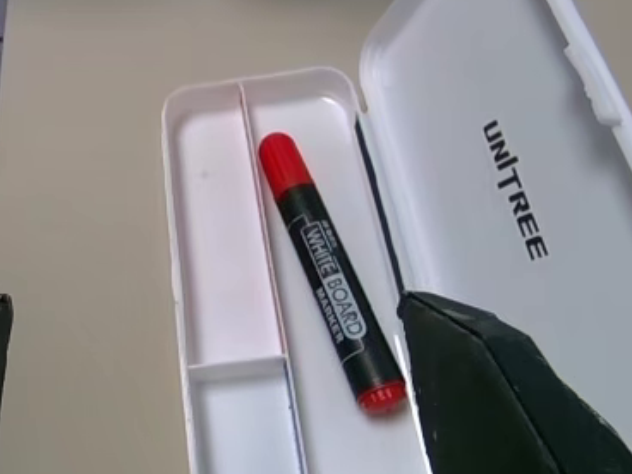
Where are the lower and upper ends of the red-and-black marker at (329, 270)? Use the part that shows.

(391, 410) and (269, 135)

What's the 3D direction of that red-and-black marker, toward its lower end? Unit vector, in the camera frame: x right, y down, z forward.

[0.36, 0.81, -0.47]

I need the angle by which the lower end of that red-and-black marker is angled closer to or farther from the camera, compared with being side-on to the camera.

Closer to the camera by 27 deg

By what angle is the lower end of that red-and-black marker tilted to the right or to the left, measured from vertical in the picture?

To the right by 24 deg

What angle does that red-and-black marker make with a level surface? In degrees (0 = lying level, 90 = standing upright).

0 deg

